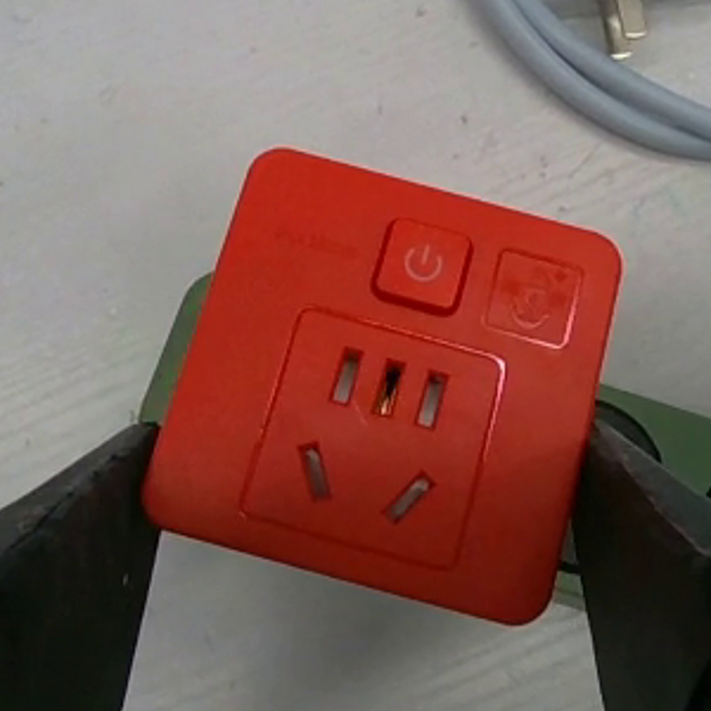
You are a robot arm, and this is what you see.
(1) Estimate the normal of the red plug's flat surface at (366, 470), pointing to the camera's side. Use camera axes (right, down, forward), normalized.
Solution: x=-0.02, y=-0.17, z=-0.99
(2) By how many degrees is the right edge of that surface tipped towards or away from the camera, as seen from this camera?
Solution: 1 deg towards
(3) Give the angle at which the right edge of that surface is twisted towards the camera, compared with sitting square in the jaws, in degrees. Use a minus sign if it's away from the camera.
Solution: -2
